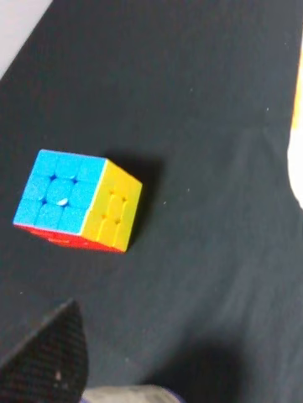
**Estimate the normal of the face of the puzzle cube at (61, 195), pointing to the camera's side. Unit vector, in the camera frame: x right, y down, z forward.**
x=-0.36, y=-0.32, z=-0.87

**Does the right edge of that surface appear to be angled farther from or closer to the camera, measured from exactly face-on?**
closer

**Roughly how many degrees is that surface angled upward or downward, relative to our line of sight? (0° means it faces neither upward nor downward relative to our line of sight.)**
up by 23 degrees

